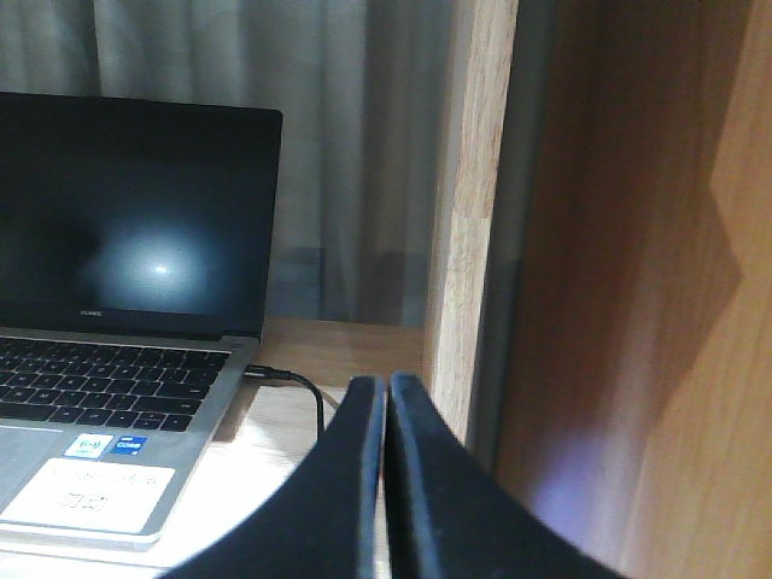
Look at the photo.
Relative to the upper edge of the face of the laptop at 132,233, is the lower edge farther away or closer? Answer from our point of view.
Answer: Closer.
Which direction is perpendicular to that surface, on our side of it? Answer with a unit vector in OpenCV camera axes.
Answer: x=0.03, y=-0.09, z=-1.00
